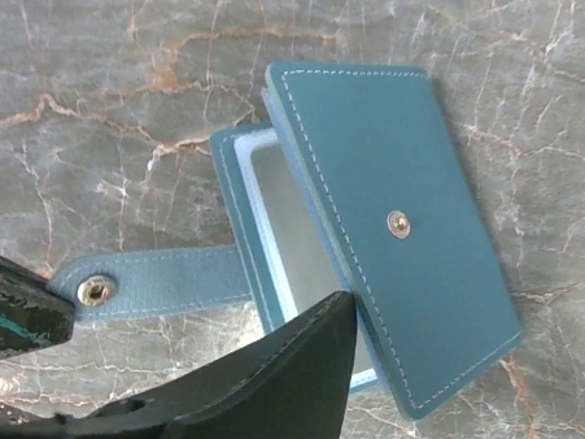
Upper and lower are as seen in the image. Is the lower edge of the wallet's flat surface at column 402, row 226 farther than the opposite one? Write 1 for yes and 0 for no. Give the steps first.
Normal (right, down, forward): (0.58, -0.32, -0.75)
Result: 0

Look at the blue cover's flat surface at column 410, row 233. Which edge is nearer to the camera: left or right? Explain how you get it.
Normal (right, down, forward): (0.58, -0.32, -0.75)
Result: the left edge

